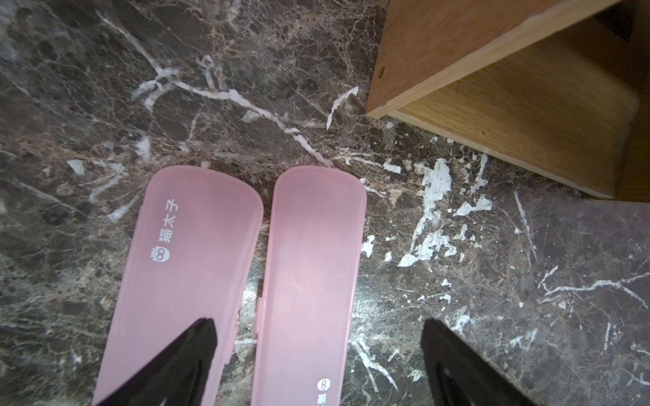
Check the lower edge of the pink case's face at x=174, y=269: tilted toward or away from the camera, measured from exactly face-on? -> away
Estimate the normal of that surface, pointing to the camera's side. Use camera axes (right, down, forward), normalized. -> [0.29, 0.09, -0.95]
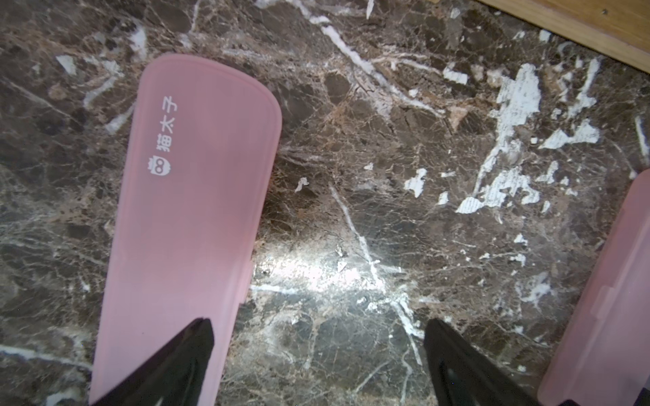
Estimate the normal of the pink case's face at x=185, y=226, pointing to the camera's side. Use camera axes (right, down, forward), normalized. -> [0.16, 0.17, -0.97]
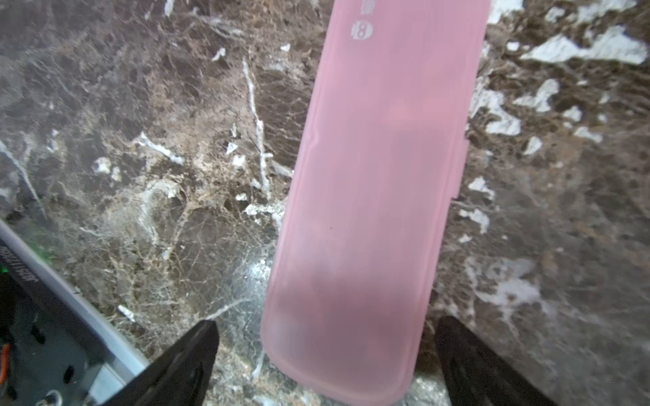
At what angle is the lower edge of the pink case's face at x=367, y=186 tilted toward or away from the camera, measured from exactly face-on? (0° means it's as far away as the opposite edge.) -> 9 degrees toward
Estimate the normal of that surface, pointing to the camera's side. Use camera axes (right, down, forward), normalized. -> [-0.18, -0.09, -0.98]
